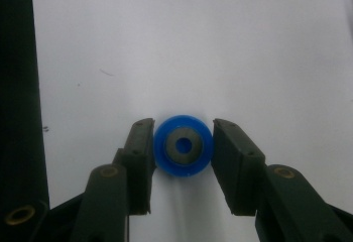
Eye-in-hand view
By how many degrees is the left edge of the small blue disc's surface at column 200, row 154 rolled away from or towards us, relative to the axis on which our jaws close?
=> Away from us by 7°.
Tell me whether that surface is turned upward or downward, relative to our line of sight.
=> Downward.
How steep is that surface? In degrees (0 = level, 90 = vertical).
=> 13°.
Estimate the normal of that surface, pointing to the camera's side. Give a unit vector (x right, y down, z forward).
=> x=-0.06, y=0.08, z=-1.00
